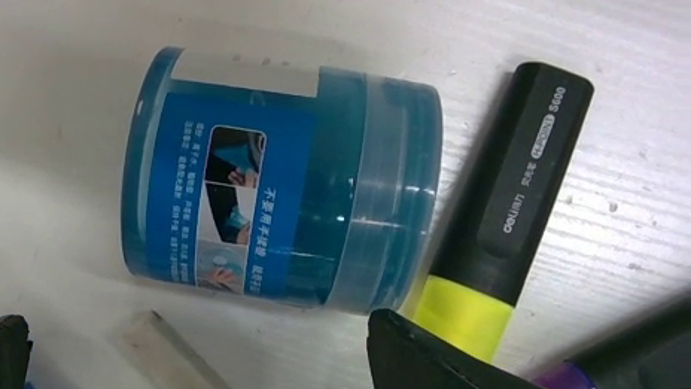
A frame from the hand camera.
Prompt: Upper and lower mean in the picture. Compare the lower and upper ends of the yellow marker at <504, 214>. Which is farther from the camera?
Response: The upper end.

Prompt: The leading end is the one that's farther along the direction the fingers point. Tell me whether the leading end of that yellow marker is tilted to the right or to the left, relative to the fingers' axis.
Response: To the right.

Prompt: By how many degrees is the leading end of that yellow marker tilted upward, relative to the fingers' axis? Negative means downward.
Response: 39

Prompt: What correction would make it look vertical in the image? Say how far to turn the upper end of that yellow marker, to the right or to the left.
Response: Turn it to the left by 22 degrees.

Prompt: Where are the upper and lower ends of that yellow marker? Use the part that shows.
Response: <563, 68> and <450, 347>

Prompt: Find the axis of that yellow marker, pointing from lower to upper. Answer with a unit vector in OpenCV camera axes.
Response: x=0.37, y=-0.91, z=0.18

